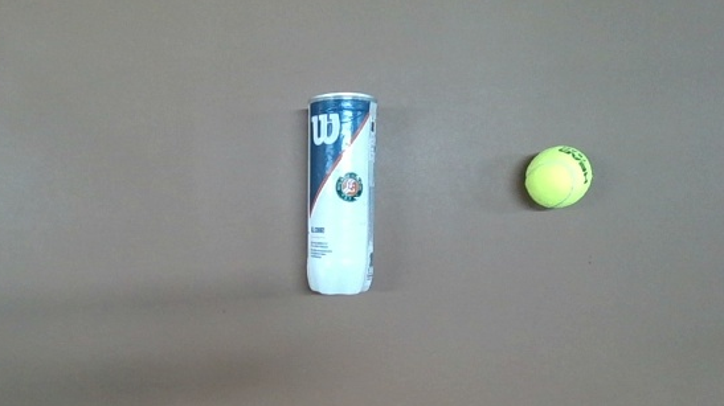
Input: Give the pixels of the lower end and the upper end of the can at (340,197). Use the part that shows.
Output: (338,294) and (342,93)
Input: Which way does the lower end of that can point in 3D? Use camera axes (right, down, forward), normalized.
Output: (-0.02, 1.00, -0.03)
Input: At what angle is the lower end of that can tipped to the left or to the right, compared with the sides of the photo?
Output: Left by 1°.
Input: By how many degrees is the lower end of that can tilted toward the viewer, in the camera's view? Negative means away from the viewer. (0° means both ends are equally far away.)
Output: 3
